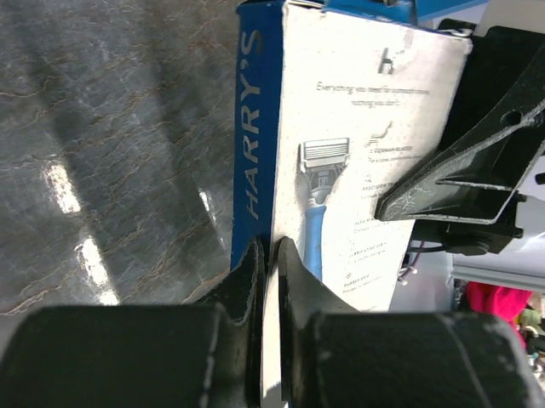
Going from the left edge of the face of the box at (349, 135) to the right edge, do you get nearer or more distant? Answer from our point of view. more distant
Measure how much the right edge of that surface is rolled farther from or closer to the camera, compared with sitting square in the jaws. 35° farther from the camera
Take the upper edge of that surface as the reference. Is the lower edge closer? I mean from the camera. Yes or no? no
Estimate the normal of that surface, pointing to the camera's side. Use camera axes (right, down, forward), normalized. [0.57, 0.40, -0.72]
